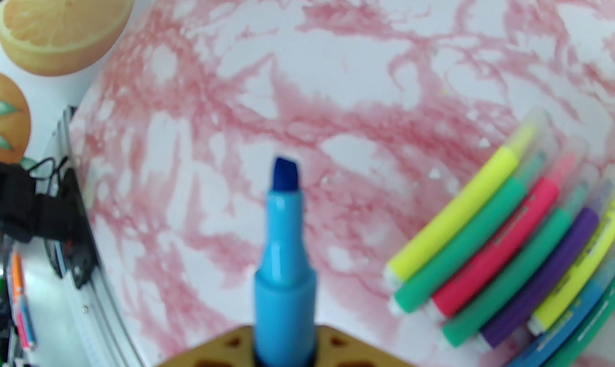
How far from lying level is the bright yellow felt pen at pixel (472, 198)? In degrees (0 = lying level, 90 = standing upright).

2°

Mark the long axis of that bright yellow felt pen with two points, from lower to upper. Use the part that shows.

(386, 280) and (544, 110)

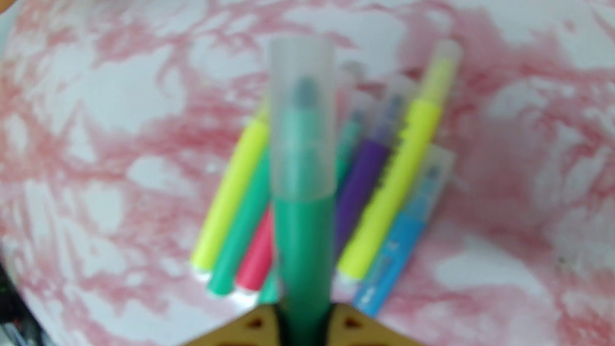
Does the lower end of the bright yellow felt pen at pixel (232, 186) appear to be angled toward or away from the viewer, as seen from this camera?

away from the viewer

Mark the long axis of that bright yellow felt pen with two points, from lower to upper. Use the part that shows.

(198, 269) and (270, 103)

